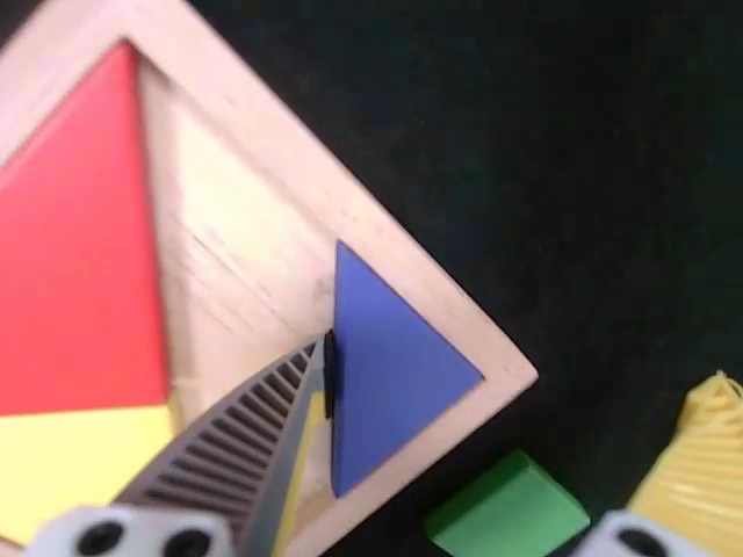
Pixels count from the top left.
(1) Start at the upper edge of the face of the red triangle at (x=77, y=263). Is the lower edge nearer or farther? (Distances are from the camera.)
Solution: Farther
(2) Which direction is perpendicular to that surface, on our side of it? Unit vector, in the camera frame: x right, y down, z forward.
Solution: (0.23, 0.38, -0.90)
